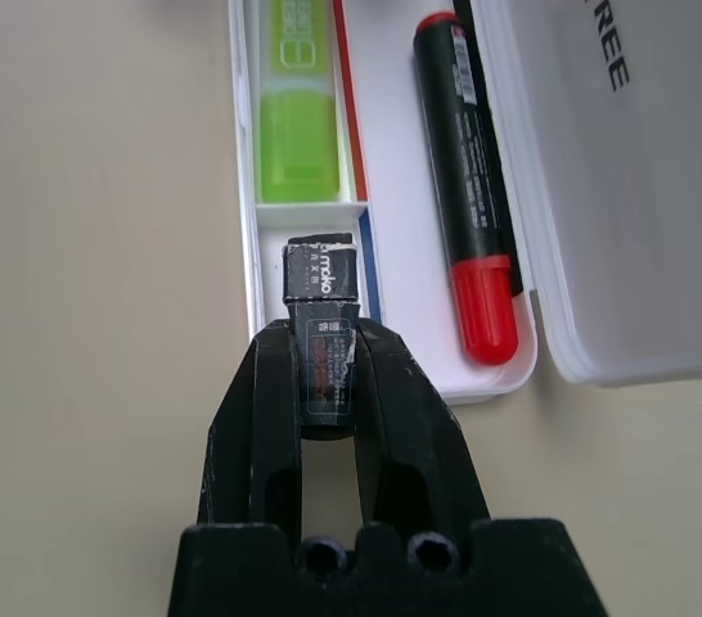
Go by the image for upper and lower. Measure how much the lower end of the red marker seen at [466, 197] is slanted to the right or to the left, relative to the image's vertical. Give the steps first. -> Ends: lower [493, 365]; upper [436, 14]
Result: to the right by 9 deg
